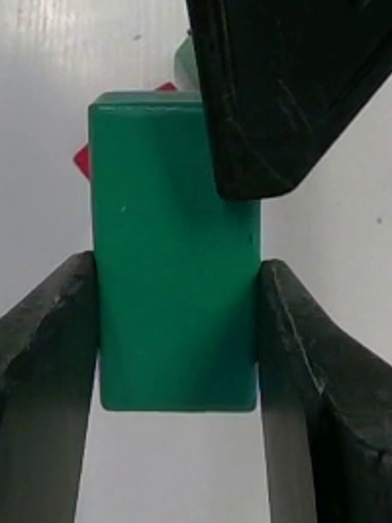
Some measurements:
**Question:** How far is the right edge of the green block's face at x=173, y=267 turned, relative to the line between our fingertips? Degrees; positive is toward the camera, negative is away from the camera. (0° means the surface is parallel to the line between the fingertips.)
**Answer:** 3

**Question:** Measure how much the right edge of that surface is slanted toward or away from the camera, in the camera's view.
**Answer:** Toward by 6 deg

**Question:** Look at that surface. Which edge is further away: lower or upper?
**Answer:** Lower

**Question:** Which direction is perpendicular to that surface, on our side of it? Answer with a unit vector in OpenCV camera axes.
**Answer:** (-0.07, 0.37, -0.93)

